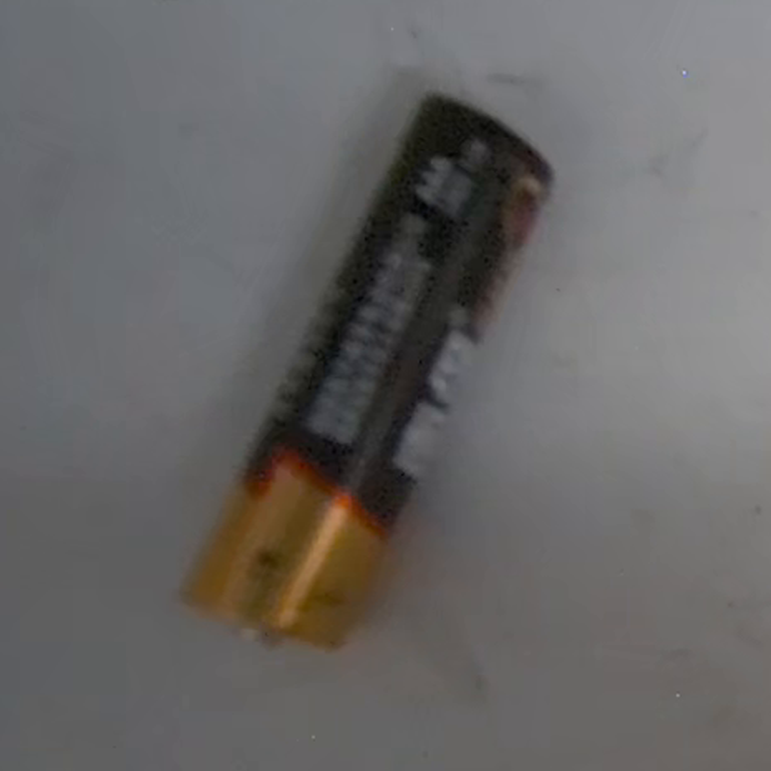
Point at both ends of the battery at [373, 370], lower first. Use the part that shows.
[259, 634] and [484, 112]

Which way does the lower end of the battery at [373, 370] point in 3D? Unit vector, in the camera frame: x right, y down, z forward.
x=-0.39, y=0.92, z=-0.09

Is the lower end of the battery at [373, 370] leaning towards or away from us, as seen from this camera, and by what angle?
towards us by 5°

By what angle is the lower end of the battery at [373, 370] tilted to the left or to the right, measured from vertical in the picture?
to the left by 23°

